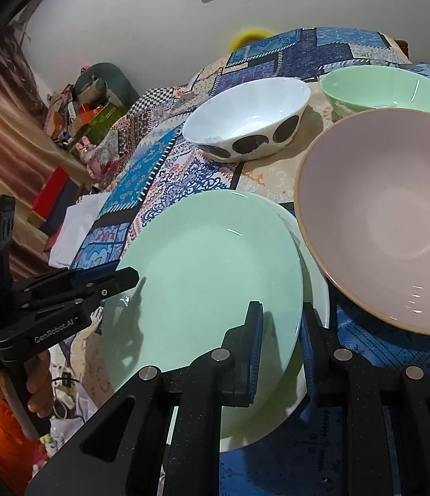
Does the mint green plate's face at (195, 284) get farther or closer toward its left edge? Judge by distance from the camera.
farther

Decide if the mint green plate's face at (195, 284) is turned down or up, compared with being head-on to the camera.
up

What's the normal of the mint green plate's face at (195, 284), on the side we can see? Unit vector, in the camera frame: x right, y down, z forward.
(-0.53, -0.40, -0.75)

